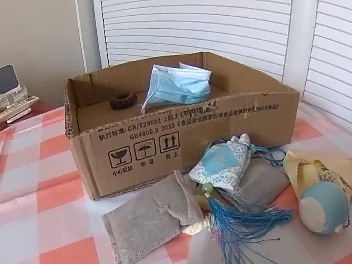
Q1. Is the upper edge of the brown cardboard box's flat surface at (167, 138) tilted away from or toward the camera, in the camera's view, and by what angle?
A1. toward the camera by 29°

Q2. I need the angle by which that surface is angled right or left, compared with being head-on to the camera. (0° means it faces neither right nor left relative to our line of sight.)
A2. right by 24°

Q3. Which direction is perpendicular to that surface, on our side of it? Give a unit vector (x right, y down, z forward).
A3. (0.39, 0.43, -0.81)

